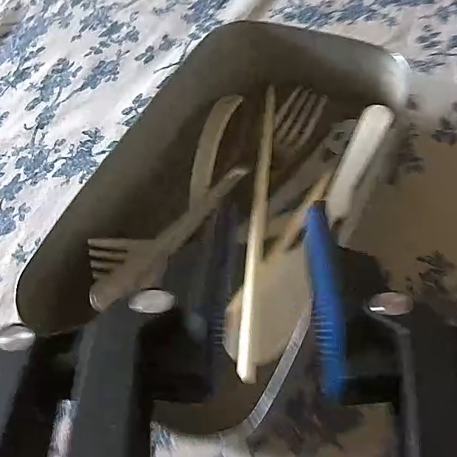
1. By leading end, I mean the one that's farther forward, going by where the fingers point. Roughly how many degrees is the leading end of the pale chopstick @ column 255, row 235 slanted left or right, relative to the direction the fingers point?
Right by 4°.
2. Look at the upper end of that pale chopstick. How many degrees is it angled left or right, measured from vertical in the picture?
Right by 6°.
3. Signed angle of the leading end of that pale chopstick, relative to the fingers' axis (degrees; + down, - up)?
-22
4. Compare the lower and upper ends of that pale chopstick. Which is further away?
Upper.
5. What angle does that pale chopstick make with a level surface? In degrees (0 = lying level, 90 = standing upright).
10°.
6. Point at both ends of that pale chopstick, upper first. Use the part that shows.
column 272, row 85 and column 239, row 382
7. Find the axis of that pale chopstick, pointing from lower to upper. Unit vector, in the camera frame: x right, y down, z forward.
[0.13, -0.79, 0.60]
